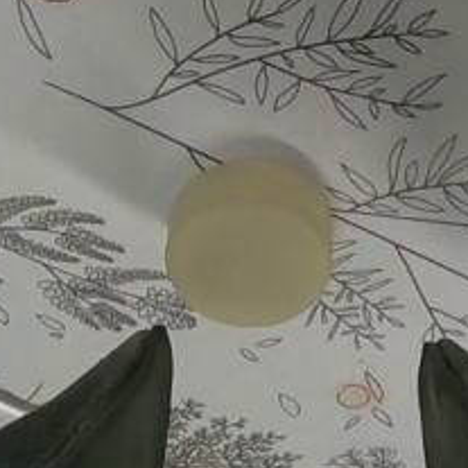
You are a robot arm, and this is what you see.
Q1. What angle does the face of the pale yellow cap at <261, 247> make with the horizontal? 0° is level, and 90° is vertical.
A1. 7°

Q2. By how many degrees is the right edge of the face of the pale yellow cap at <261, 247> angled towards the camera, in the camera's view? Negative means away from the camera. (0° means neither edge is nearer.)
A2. 5

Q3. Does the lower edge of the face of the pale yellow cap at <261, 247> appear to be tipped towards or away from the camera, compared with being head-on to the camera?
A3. Away

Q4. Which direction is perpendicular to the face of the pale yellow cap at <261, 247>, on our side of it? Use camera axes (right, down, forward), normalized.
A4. x=-0.10, y=0.53, z=-0.84

